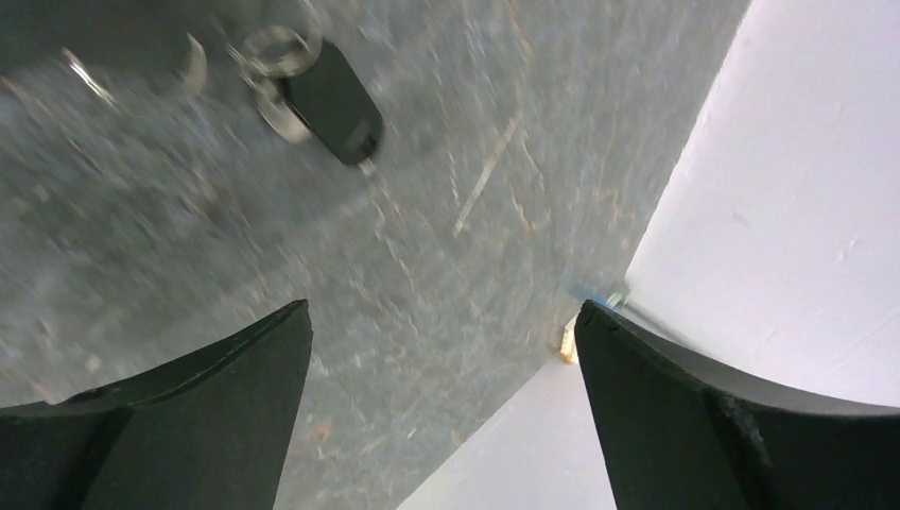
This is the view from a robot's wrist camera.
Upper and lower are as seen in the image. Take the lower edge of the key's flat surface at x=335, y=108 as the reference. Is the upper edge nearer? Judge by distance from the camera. yes
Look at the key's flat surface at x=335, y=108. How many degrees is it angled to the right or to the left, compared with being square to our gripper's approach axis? 45 deg right
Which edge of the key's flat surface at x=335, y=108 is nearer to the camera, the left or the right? left
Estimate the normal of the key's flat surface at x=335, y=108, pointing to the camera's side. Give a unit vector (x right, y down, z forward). x=0.71, y=0.50, z=-0.50
